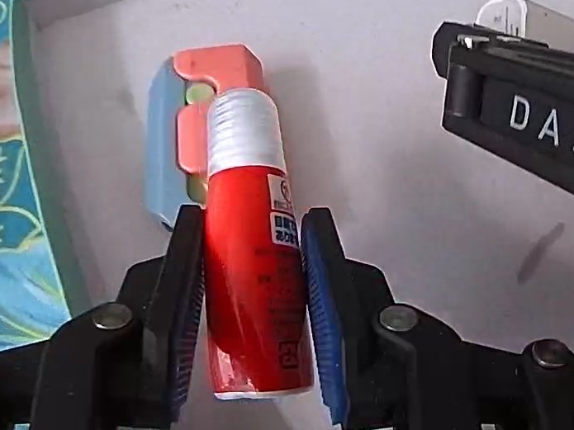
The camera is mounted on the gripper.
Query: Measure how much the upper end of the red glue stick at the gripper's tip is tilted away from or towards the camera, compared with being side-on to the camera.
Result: away from the camera by 23°
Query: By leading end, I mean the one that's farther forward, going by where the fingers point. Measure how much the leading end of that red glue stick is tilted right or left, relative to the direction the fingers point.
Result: left by 6°
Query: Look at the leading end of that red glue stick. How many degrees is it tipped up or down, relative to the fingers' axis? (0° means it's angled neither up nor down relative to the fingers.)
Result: up by 36°
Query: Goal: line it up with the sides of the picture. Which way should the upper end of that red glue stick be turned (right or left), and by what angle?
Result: turn it right by 5°
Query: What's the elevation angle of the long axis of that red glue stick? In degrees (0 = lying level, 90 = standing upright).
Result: 0°
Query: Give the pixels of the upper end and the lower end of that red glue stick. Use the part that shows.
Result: (x=236, y=88) and (x=265, y=398)
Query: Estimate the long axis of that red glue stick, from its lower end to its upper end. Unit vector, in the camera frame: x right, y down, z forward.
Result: [-0.12, -0.91, 0.40]
